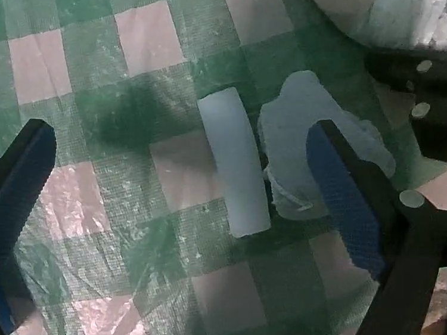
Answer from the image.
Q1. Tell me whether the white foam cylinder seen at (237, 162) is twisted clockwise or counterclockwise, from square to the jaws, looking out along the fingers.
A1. CCW

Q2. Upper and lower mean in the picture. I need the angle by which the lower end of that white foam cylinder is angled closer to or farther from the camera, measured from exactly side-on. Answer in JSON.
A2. {"direction": "farther", "degrees": 3}

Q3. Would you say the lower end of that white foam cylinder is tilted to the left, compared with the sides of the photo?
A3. no

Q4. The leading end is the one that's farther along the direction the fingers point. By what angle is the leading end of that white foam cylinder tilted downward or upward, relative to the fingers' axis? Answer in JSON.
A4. {"direction": "up", "degrees": 53}

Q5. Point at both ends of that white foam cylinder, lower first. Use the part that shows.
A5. (253, 234) and (219, 90)

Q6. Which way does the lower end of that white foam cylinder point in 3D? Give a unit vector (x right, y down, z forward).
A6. x=0.23, y=0.97, z=0.05

